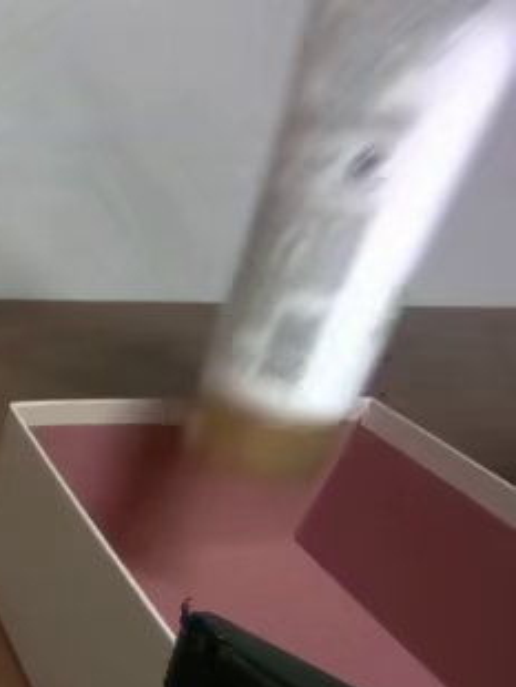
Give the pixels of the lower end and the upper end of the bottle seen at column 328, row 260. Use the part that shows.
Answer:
column 244, row 470 and column 434, row 1
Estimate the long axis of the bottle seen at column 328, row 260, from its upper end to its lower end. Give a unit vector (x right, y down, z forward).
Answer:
x=-0.28, y=0.92, z=0.27
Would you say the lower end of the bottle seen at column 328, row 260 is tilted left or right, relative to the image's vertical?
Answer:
left
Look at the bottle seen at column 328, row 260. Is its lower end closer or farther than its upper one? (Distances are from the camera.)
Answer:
farther
